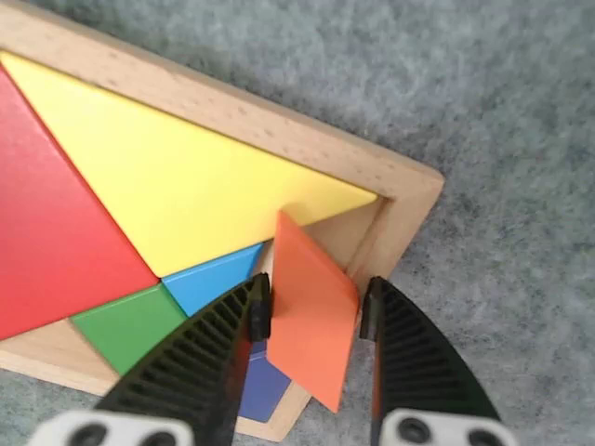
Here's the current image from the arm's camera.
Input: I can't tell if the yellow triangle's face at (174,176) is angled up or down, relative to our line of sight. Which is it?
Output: Down.
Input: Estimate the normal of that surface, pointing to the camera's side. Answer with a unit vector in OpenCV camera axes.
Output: [-0.04, 0.49, -0.87]
